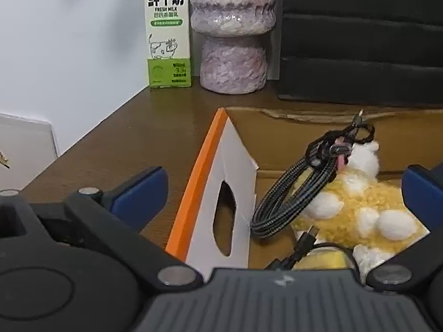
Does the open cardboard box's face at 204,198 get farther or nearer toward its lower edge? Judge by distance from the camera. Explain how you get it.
Normal (right, down, forward): [0.89, -0.32, -0.34]
Result: Nearer.
